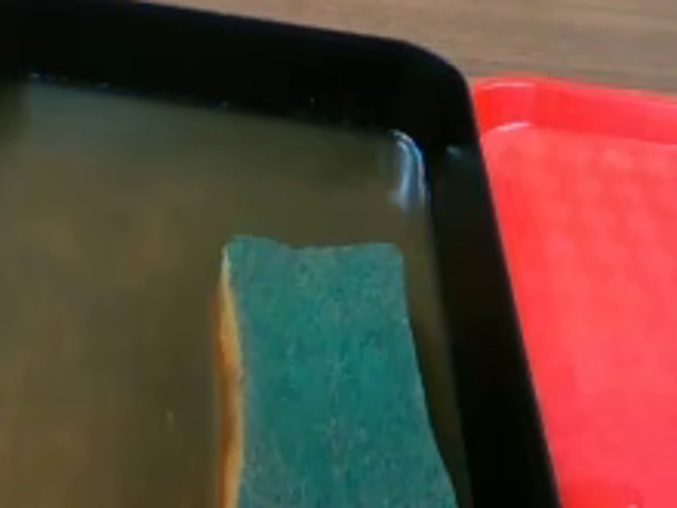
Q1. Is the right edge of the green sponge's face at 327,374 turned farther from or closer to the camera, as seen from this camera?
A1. farther from the camera

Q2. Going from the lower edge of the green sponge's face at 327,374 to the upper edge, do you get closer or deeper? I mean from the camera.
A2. deeper

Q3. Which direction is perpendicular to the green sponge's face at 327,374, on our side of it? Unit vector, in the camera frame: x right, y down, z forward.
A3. x=0.18, y=-0.66, z=-0.73

